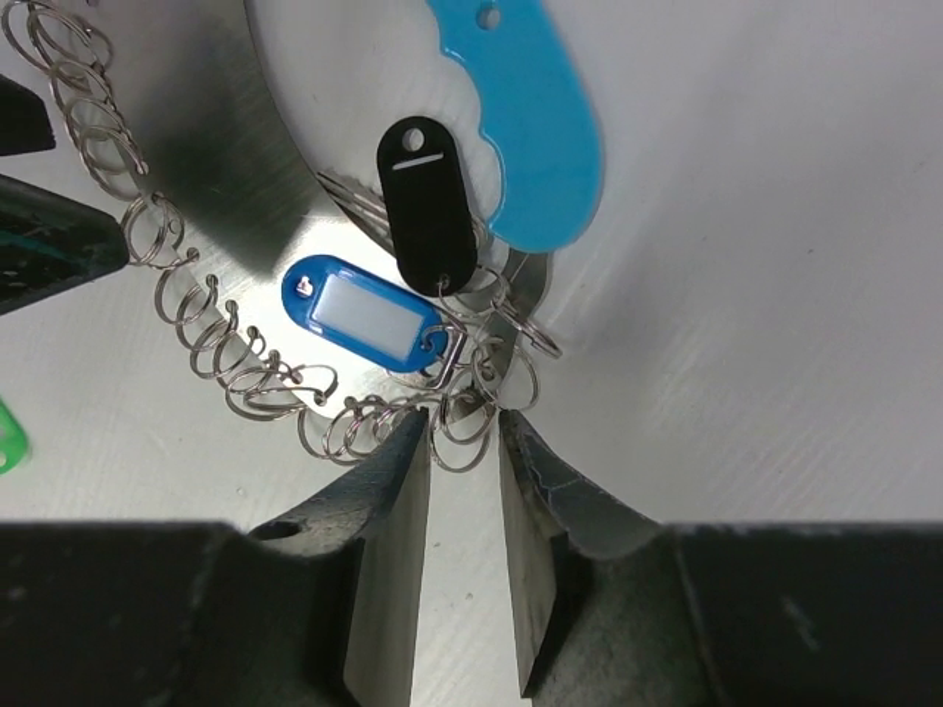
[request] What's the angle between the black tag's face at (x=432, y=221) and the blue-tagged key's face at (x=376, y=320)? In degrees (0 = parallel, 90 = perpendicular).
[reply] 4°
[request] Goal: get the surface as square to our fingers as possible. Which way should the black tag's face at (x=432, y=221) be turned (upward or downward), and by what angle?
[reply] turn it 40° down
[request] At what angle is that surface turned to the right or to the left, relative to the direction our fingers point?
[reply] 16° left
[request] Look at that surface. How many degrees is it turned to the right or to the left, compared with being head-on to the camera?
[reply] 15° left
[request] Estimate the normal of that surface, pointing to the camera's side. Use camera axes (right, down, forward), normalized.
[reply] (-0.20, 0.18, -0.96)
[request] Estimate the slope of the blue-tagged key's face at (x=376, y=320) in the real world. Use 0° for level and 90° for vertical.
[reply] 4°
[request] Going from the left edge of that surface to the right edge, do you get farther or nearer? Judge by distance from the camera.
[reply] nearer
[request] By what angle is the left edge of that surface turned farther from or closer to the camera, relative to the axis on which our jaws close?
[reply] 8° farther
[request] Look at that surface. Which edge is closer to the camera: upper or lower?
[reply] upper
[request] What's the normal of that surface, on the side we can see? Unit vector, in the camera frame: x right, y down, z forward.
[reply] (-0.14, 0.19, -0.97)
